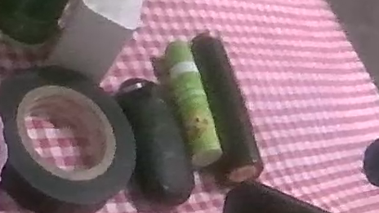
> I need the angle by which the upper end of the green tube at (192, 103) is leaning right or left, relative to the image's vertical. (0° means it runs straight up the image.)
left by 17°
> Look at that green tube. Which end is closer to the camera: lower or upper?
lower
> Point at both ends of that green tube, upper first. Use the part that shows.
(171, 41) and (209, 166)
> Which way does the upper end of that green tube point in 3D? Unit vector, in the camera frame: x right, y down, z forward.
(-0.27, -0.80, 0.54)
